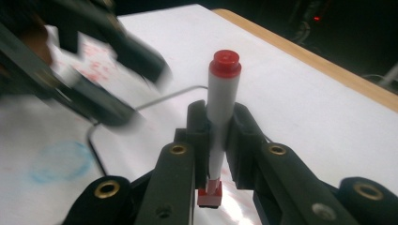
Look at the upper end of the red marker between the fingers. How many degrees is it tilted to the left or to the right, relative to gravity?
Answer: Left by 8 degrees.
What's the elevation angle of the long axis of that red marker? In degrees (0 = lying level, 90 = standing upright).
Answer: 81 degrees.
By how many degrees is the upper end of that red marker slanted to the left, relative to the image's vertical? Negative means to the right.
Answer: -5
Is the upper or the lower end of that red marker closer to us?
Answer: Upper.
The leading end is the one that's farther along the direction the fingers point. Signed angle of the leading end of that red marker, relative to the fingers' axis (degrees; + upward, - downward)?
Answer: -69
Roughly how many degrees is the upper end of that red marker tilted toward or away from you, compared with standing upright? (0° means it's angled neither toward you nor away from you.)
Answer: Away by 5 degrees.
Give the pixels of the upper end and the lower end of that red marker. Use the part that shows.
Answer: column 225, row 49 and column 212, row 206
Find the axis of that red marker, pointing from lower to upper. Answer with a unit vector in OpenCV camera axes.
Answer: x=0.00, y=-0.79, z=-0.61
